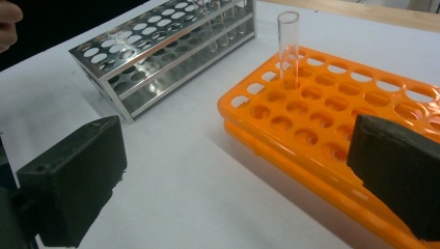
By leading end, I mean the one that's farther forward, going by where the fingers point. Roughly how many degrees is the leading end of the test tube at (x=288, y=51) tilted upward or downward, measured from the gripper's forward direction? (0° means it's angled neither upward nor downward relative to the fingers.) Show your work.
Ends: lower (x=289, y=89); upper (x=288, y=10)
Axis, upper to lower (right, down, forward): (0.24, 0.57, 0.79)
Fingers: (-0.01, -0.31, 0.95)
Result: 54° down.

